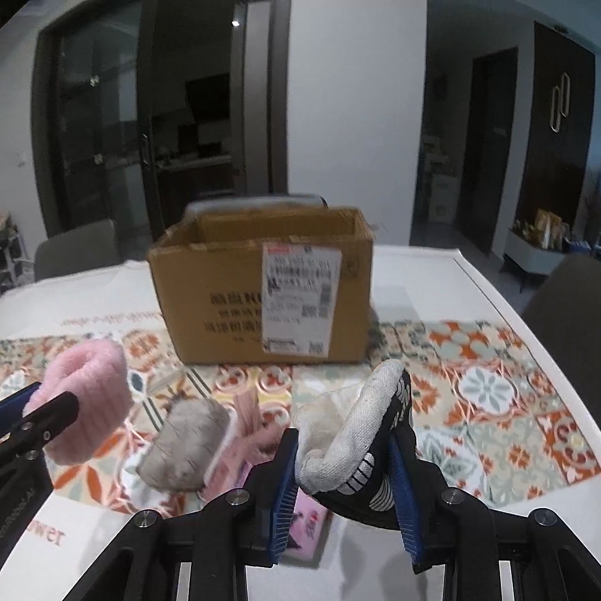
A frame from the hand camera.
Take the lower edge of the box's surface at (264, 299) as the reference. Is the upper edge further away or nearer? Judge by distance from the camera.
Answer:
Nearer.
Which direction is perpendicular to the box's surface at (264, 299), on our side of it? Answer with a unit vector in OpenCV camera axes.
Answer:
x=-0.06, y=0.49, z=-0.87
